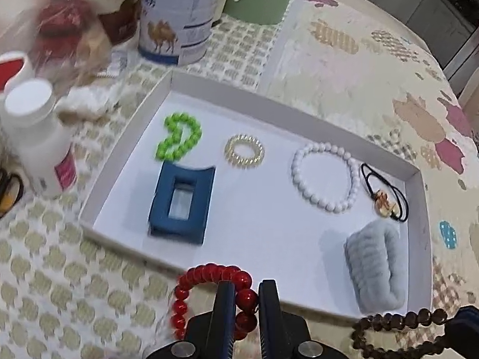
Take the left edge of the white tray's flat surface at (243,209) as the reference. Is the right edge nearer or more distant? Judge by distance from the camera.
more distant
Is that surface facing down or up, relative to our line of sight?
up
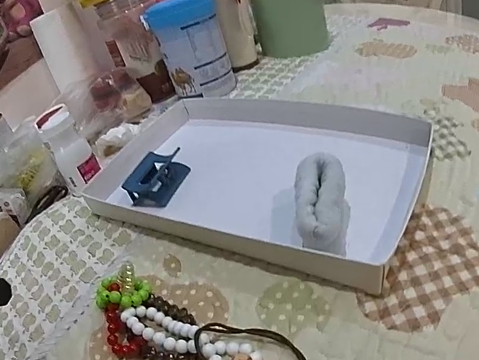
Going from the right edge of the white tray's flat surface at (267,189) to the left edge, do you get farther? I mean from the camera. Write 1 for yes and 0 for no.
1
